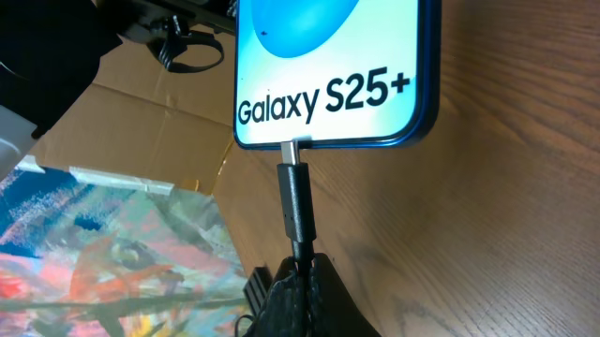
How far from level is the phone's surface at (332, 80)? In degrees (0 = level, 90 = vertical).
13 degrees
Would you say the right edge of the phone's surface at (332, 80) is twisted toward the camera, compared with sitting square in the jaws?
yes
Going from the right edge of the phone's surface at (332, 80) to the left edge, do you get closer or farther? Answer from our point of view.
farther
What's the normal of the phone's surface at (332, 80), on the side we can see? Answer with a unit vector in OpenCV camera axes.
(-0.72, -0.02, -0.70)
